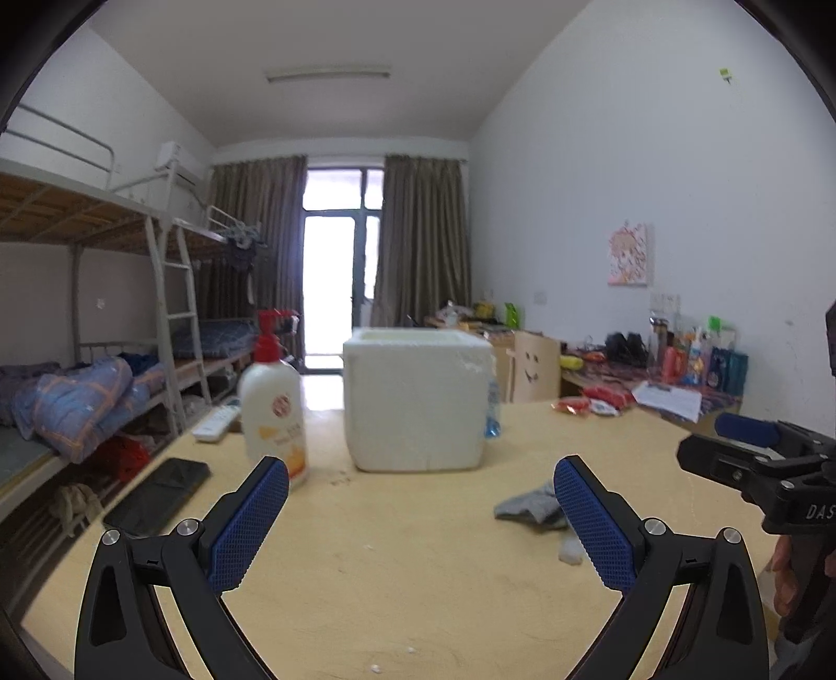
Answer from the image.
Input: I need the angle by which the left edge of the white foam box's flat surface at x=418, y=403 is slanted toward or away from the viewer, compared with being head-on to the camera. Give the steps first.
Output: Normal (right, down, forward): (0.10, 0.13, -0.99)
Result: Toward by 6 degrees.
